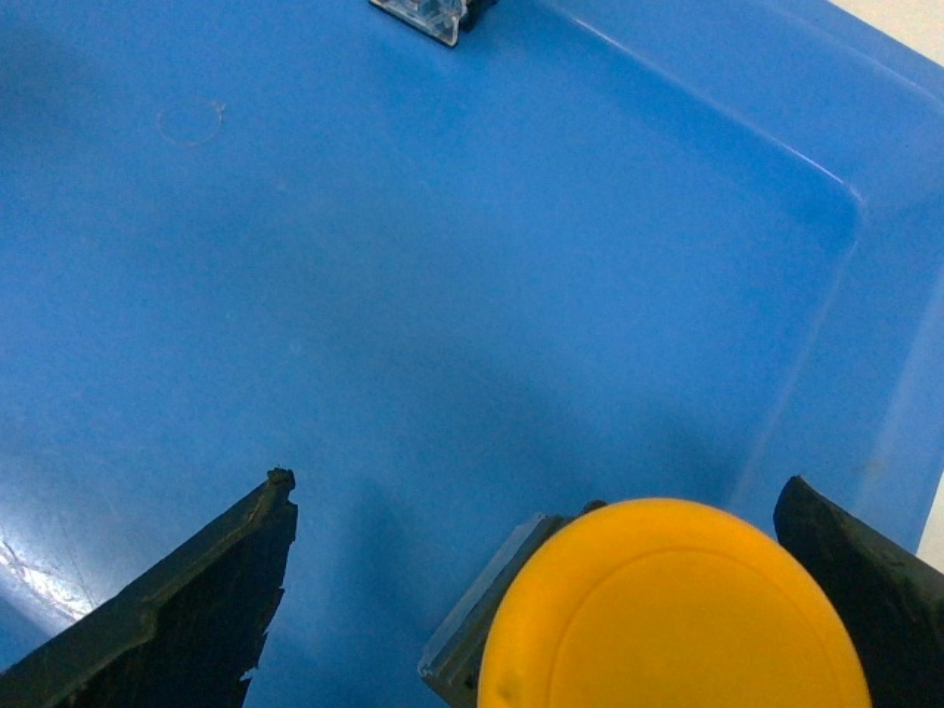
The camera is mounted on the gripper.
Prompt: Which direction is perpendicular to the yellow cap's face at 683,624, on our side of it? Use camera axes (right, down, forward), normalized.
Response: (0.09, -0.33, -0.94)

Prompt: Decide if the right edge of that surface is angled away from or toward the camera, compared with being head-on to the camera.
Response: away from the camera

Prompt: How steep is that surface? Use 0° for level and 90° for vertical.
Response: 3 deg

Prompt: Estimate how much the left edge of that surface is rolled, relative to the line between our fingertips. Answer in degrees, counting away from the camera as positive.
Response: -6

